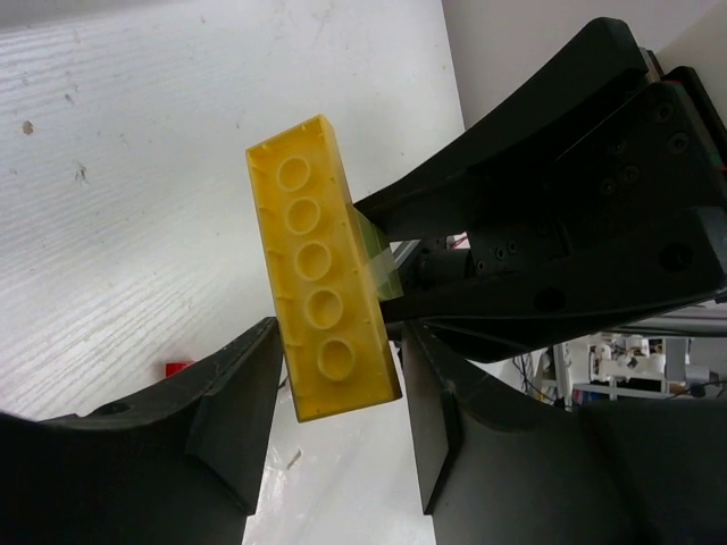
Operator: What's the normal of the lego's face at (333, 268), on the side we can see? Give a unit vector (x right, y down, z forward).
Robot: (-0.28, -0.16, -0.95)
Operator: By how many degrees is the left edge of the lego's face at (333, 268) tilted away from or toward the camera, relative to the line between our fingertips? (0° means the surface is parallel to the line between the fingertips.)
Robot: 15° away.
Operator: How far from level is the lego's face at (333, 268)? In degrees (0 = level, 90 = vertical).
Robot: 74°.
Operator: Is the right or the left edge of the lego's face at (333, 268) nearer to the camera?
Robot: Right.
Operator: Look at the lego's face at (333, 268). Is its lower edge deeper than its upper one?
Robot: No.
